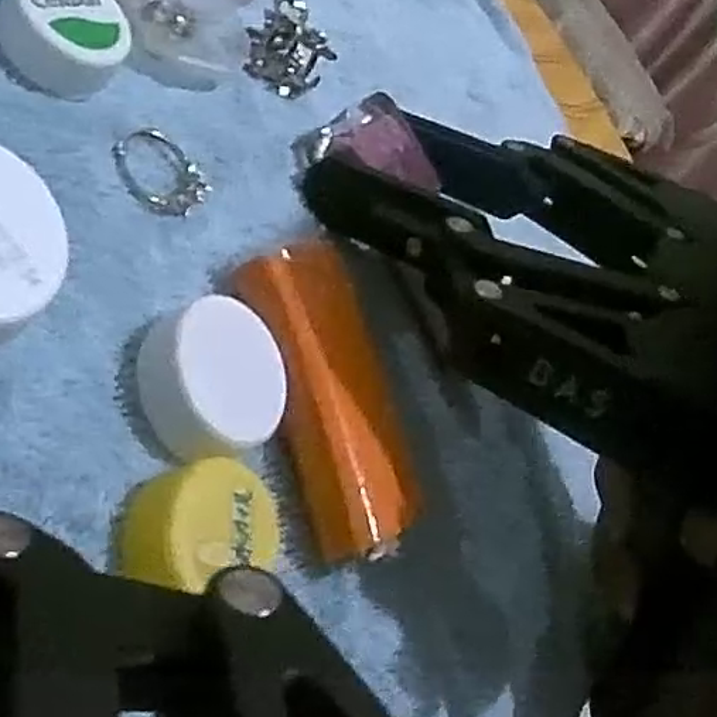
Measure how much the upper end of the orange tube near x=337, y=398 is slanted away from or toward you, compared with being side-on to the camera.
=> 8 deg away
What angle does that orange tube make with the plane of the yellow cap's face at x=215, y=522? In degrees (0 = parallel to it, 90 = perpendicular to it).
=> 4 deg
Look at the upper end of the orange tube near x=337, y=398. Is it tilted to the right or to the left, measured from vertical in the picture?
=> left
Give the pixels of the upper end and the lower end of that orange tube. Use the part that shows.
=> x=295, y=238 and x=366, y=561
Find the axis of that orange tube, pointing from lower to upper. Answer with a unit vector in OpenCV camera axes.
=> (-0.30, -0.94, 0.17)
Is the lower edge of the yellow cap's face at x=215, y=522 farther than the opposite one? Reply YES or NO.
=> NO
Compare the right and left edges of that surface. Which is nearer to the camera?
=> left
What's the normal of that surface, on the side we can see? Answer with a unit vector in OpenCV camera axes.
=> (0.72, -0.40, -0.56)
